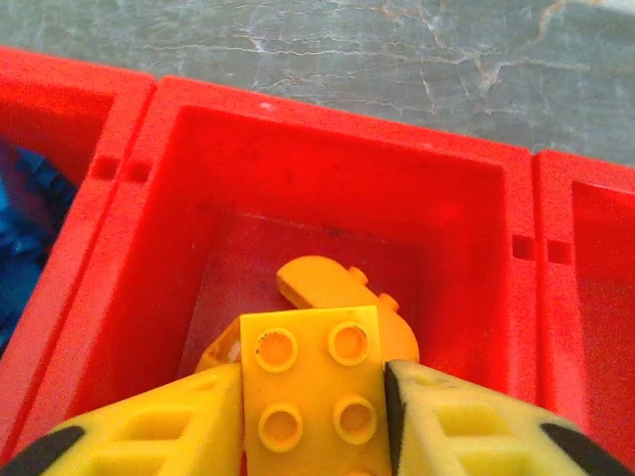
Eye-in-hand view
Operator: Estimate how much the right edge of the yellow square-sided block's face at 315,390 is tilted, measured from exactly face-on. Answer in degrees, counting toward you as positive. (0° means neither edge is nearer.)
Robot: -2
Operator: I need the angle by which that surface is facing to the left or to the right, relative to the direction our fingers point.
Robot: 5 degrees right.
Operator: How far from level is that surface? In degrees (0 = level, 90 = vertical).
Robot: 8 degrees.
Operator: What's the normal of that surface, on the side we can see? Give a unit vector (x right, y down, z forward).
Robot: (0.04, -0.22, -0.98)
